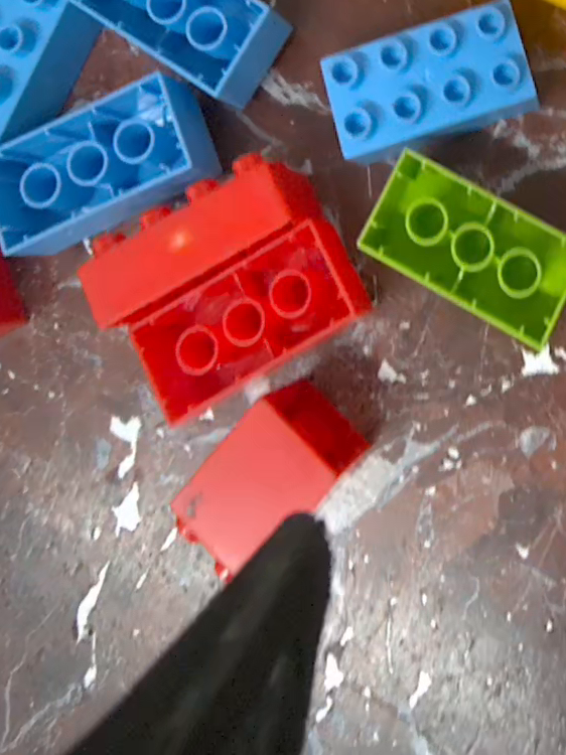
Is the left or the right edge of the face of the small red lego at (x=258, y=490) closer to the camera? the right edge
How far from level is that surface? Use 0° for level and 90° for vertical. 2°
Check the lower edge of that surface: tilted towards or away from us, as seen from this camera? away from us
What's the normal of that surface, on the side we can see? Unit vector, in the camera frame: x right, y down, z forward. (-0.38, 0.11, -0.92)
